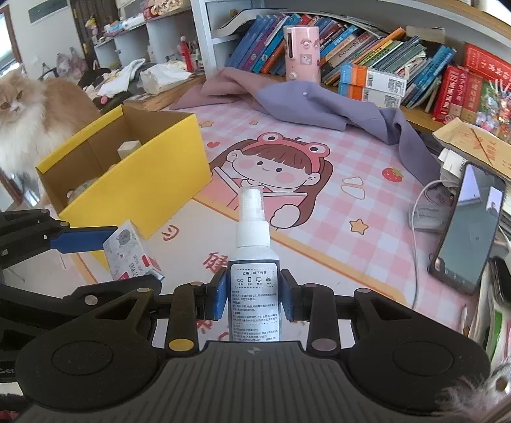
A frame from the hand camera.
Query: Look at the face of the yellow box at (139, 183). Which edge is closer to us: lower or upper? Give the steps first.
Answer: Normal (right, down, forward): x=0.81, y=0.38, z=-0.45
Result: The upper edge
